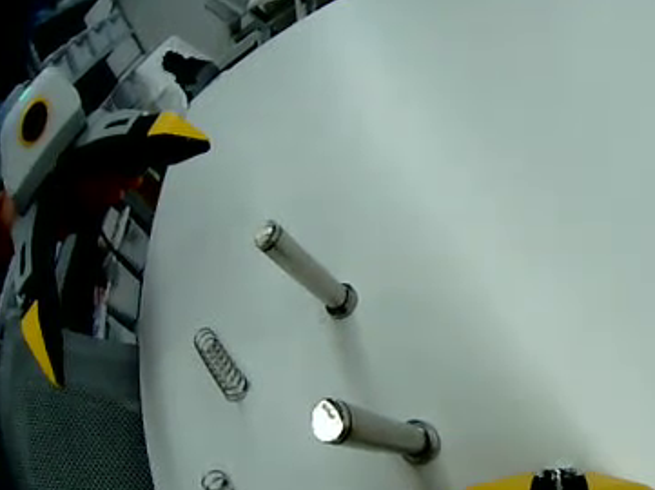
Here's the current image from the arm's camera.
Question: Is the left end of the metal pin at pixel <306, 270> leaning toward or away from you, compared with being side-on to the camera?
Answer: Toward.

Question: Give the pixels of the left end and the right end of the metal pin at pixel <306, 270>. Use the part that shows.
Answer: <262, 228> and <353, 309>

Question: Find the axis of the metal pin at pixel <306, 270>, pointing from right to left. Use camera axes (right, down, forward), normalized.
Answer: x=-0.54, y=-0.53, z=-0.66

